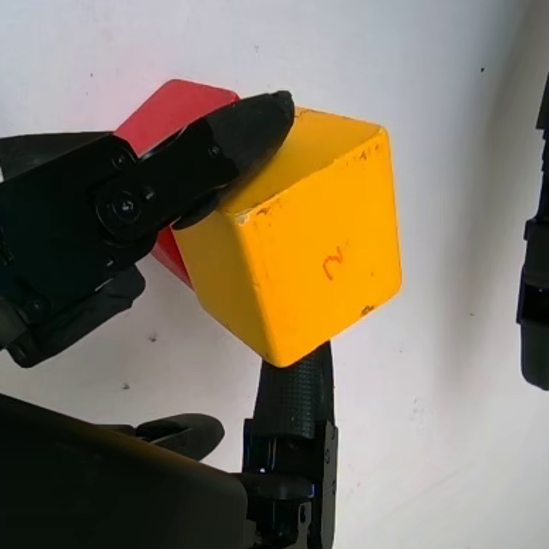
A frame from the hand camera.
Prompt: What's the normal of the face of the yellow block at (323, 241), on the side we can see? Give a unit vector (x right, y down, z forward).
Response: (0.65, 0.28, -0.71)

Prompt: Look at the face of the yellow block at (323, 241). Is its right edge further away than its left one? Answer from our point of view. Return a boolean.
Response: True

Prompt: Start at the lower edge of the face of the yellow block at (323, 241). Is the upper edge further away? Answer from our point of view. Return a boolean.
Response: False

